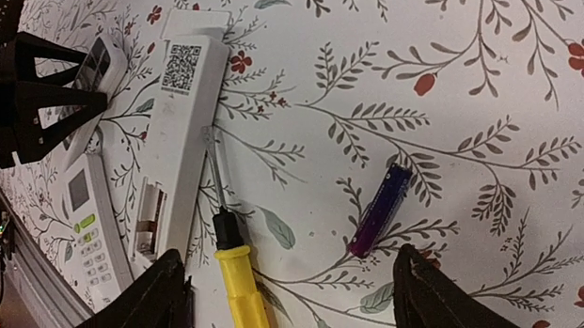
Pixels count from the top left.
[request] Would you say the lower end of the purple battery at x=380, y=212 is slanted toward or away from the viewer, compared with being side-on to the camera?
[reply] away
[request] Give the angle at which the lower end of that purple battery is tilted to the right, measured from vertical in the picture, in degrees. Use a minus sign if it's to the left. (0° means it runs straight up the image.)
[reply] -28
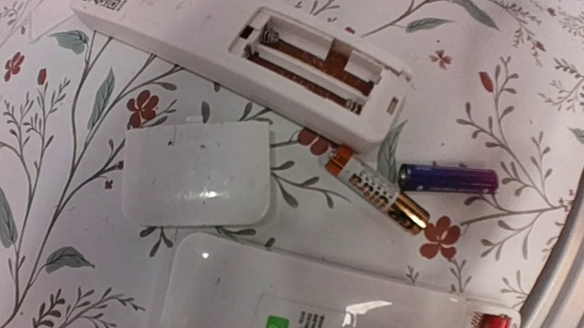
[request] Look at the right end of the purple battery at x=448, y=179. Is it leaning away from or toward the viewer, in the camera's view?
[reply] away
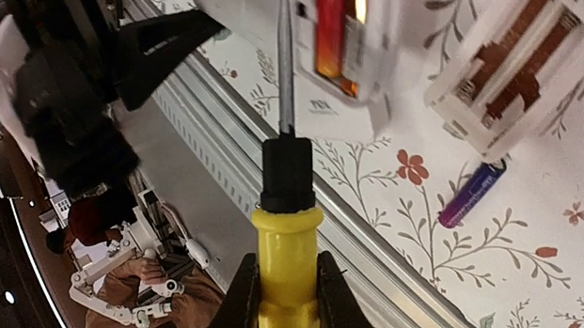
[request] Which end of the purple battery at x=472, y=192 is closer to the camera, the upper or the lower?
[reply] upper
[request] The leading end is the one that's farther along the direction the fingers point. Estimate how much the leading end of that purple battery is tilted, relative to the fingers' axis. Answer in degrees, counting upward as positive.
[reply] -75
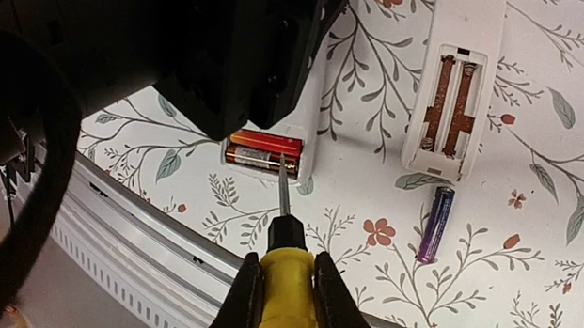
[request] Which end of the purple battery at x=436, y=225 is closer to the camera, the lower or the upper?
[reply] upper
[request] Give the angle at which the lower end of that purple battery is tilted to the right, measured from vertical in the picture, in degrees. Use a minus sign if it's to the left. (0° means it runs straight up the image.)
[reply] -16
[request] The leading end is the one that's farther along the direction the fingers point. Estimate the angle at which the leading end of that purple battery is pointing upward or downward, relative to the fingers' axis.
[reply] 69° up
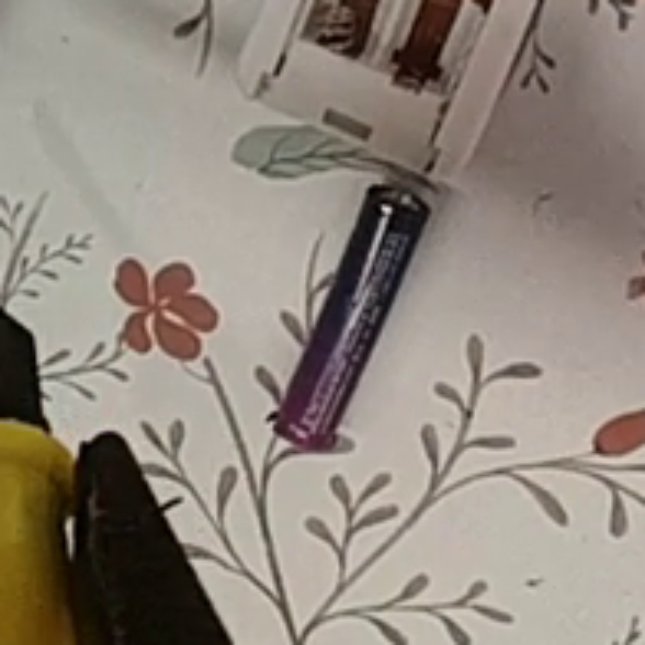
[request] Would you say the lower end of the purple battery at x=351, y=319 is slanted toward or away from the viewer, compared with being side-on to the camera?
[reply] away
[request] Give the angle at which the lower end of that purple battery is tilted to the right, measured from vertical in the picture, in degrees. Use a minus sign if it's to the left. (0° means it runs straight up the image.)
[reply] -23
